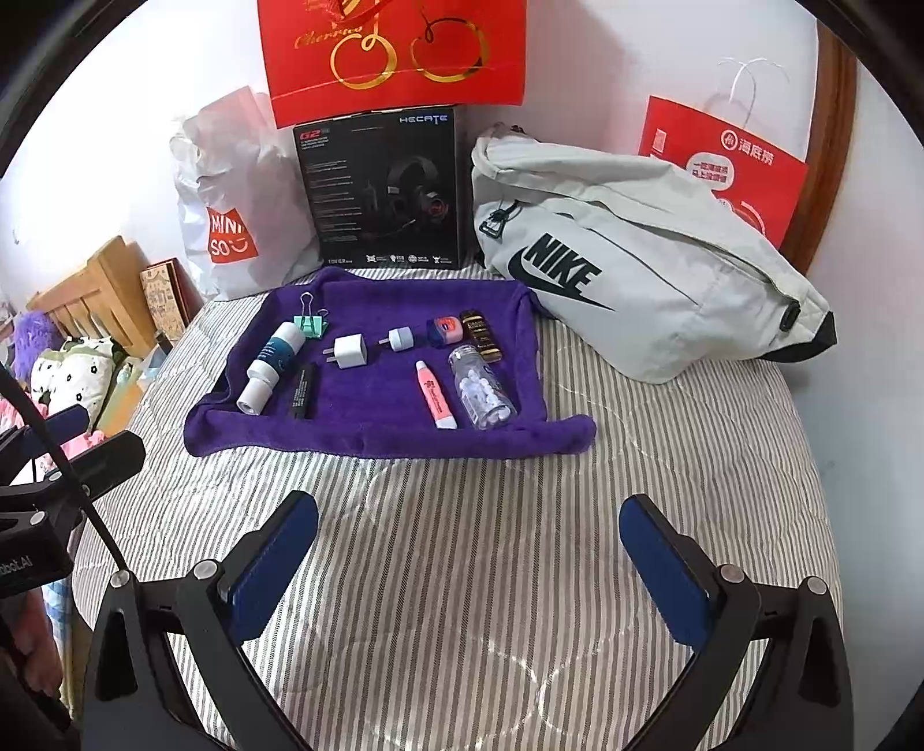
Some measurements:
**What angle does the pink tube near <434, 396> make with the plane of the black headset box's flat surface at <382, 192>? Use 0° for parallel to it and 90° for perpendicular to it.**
61 deg

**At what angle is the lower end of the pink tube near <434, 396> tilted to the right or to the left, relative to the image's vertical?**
24 deg to the right

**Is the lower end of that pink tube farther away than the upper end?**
no

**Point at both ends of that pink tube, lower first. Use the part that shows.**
<449, 432> and <418, 361>

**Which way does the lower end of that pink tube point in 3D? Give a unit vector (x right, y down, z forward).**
(0.36, 0.69, -0.62)

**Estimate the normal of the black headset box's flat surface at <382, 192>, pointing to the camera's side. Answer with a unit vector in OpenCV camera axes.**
(-0.13, 0.76, -0.64)

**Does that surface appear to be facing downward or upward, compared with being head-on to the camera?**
downward

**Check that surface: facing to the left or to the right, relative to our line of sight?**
to the left

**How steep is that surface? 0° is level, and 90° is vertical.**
89 deg

